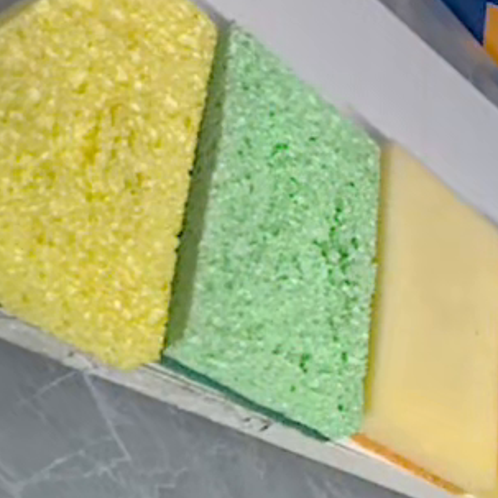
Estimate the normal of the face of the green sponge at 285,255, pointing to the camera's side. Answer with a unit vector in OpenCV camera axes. x=0.68, y=-0.31, z=-0.66
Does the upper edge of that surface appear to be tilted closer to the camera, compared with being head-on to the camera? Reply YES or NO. NO
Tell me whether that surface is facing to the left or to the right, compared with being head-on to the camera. Right
